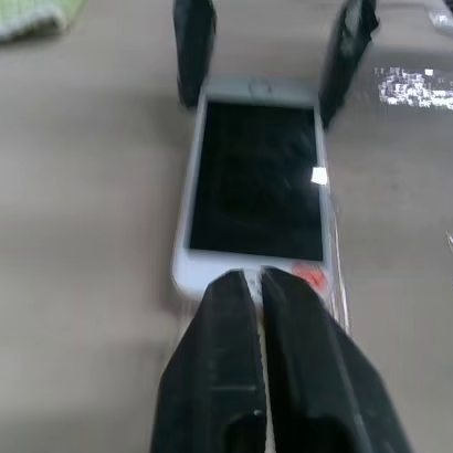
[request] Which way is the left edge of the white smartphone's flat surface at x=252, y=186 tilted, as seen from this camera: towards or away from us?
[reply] Towards us
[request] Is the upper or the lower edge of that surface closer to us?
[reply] The lower edge
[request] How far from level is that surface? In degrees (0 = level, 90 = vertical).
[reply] 6 degrees
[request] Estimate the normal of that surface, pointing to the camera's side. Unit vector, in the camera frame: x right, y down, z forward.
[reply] (0.08, -0.61, -0.79)
